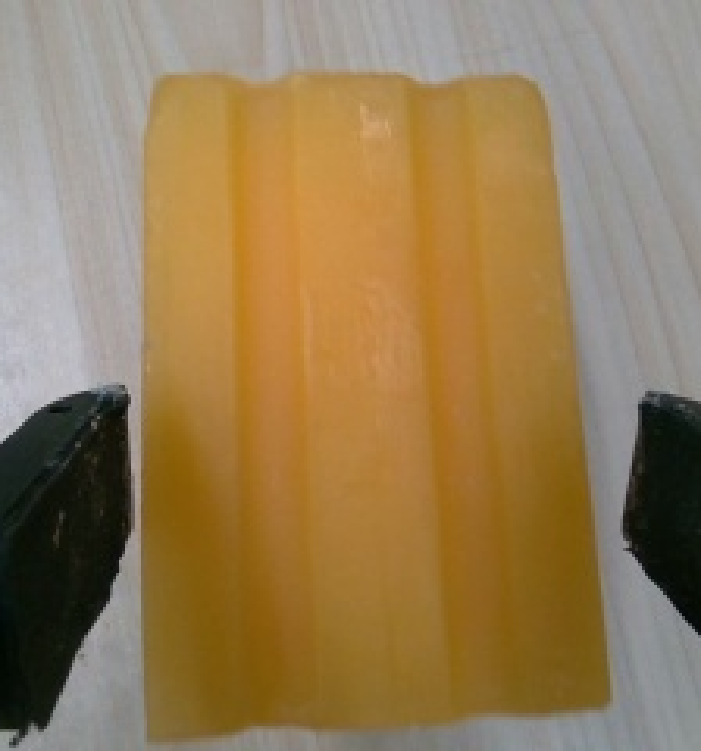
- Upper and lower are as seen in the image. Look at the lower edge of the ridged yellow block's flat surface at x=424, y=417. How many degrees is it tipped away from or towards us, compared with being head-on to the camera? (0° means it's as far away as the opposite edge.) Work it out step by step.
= Normal (right, down, forward): x=0.06, y=-0.16, z=-0.99
Result: 6 degrees towards us
